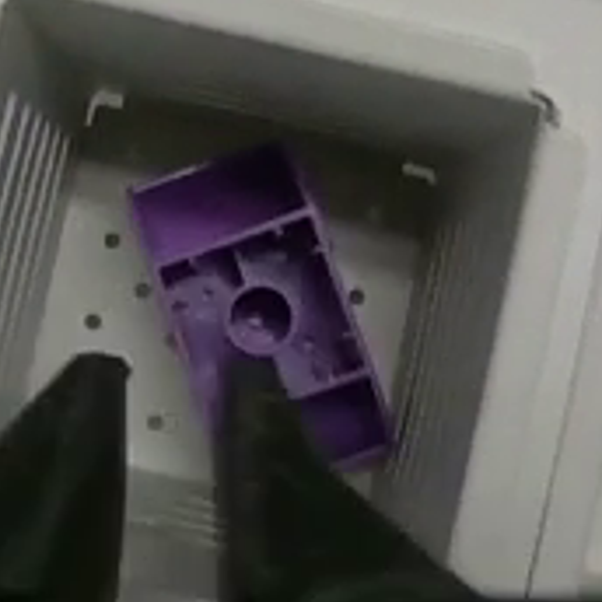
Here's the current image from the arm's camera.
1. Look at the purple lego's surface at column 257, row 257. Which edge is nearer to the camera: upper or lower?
The lower edge.
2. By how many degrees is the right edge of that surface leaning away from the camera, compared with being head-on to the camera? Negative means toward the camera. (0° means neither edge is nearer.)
-3
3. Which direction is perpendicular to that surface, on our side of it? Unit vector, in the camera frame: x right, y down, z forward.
[-0.02, -0.17, -0.99]
